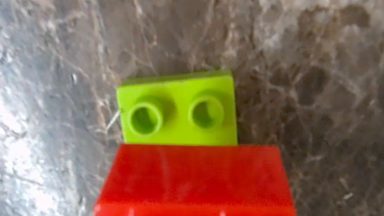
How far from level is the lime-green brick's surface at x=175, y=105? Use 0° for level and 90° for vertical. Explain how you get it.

Normal (right, down, forward): [-0.06, 0.26, -0.96]
Up: [-0.04, 0.27, -0.96]
Result: 1 degree

